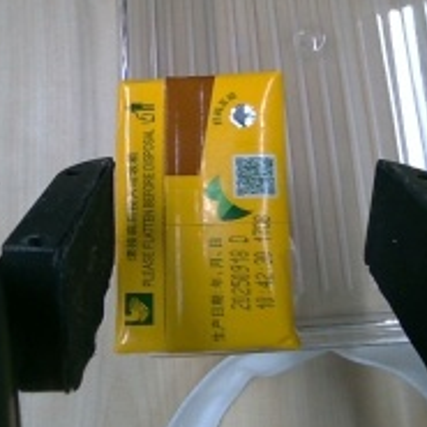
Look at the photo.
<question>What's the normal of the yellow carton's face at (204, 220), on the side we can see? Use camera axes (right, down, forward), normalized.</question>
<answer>(-0.03, -0.11, -0.99)</answer>
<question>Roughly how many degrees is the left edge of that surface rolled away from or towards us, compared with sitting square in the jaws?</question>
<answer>4° away from us</answer>
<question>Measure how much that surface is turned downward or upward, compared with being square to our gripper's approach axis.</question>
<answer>31° upward</answer>
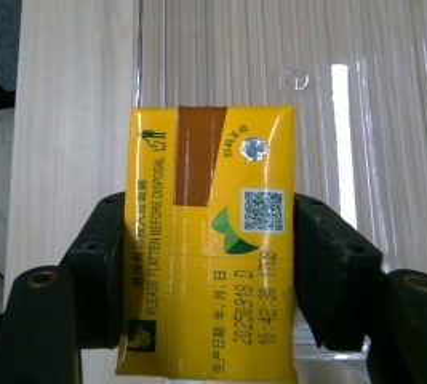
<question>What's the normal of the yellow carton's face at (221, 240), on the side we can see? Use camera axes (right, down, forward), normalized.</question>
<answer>(0.05, -0.06, -1.00)</answer>
